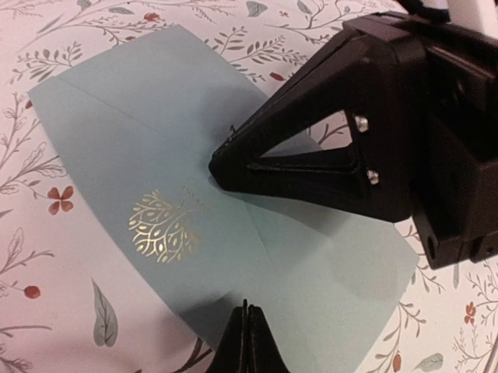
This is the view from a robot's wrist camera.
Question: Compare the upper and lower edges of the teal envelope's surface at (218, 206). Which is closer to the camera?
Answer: Lower

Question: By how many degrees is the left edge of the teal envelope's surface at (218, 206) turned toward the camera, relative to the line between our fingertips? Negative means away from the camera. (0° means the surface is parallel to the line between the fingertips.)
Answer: 16

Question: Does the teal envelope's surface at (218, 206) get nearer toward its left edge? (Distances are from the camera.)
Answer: Yes

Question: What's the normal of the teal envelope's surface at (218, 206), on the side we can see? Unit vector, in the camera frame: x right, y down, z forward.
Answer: x=0.27, y=-0.39, z=-0.88

